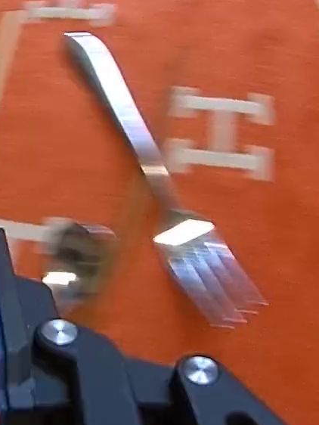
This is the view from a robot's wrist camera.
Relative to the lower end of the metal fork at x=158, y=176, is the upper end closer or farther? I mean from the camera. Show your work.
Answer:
Ends: upper x=74, y=28; lower x=228, y=329
Axis, lower to upper (right, down, forward): x=-0.44, y=-0.87, z=0.24
Result: Farther
